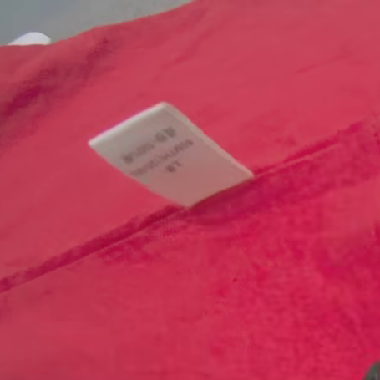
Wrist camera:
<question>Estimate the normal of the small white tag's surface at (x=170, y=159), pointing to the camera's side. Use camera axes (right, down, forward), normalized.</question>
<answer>x=0.26, y=0.79, z=-0.55</answer>
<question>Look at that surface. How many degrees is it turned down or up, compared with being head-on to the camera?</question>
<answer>Down by 52°</answer>
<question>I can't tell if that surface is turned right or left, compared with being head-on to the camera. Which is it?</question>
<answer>Right</answer>
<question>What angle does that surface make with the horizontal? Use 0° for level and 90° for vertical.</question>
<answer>73°</answer>
